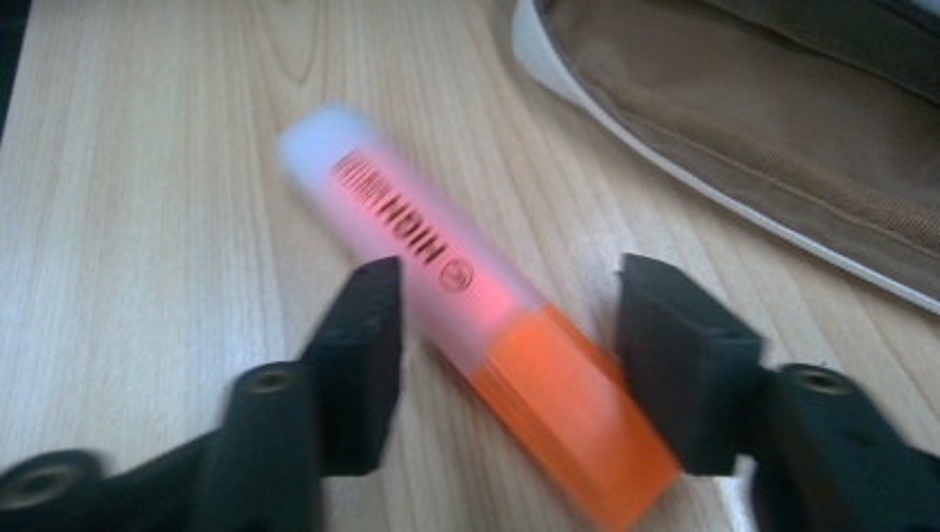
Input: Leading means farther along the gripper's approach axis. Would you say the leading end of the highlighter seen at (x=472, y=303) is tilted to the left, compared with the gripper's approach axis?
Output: yes
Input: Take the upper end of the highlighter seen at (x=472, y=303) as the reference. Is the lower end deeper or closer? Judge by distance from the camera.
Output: closer
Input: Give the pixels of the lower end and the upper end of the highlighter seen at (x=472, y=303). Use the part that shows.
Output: (x=654, y=501) and (x=302, y=117)
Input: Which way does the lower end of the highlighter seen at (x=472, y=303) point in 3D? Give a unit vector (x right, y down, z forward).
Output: (0.65, 0.69, -0.31)
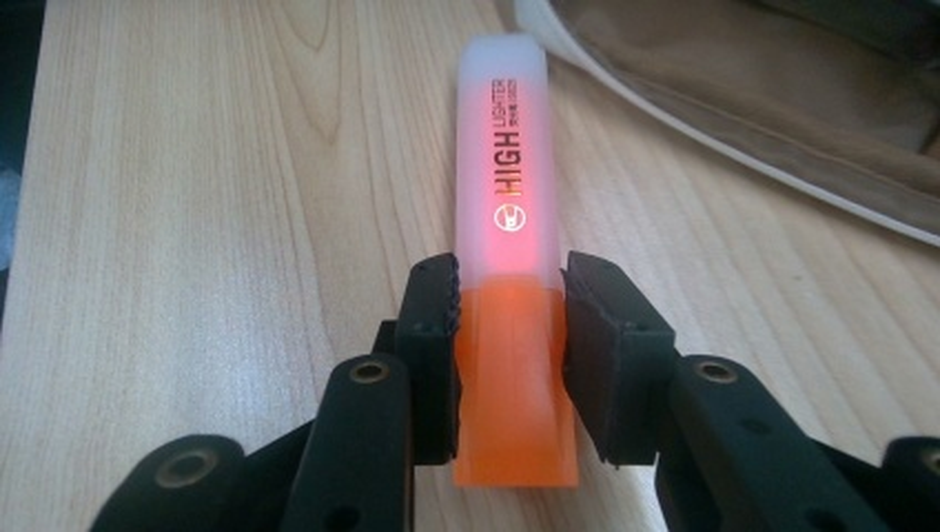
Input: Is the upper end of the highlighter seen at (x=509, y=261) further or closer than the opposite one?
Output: further
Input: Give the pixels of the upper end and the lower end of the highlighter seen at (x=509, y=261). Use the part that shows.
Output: (x=502, y=35) and (x=515, y=486)
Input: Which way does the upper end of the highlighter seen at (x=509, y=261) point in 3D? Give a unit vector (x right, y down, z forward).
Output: (0.01, -0.88, 0.47)
